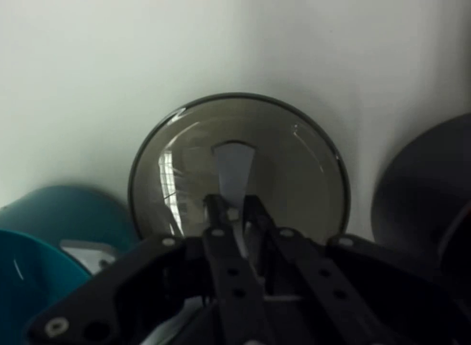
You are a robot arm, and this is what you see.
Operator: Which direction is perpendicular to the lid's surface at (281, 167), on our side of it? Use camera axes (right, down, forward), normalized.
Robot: x=0.05, y=0.14, z=-0.99
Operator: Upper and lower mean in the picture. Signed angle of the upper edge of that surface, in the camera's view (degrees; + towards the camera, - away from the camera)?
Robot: 8
